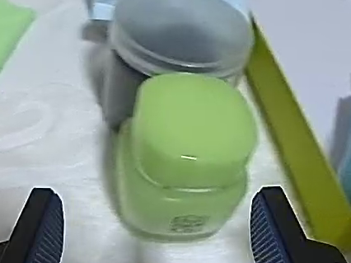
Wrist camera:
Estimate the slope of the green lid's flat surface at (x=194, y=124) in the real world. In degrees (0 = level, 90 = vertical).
4 degrees.

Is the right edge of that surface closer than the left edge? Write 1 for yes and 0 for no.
0

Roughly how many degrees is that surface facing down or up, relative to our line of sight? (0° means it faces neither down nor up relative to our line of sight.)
41 degrees up.

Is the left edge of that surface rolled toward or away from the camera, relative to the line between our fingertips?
Toward.

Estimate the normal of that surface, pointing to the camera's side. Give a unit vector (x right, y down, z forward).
(0.22, -0.63, -0.75)

